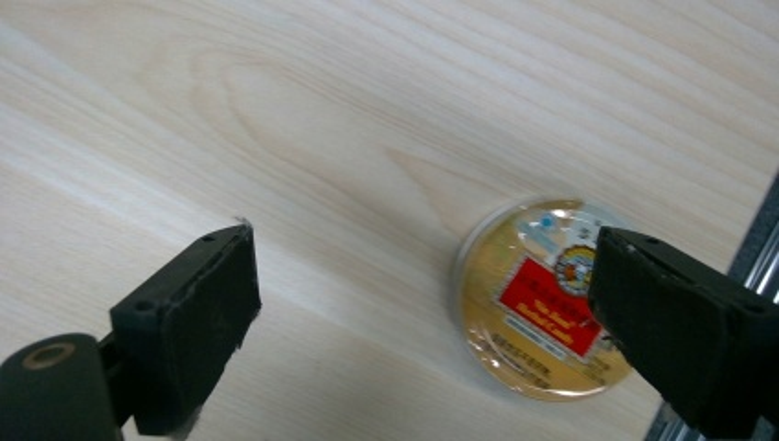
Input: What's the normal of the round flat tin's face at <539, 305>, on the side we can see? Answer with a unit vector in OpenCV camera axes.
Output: x=0.04, y=0.01, z=-1.00
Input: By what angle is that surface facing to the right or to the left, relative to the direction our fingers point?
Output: Right by 2 deg
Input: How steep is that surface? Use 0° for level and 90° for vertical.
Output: 0 deg
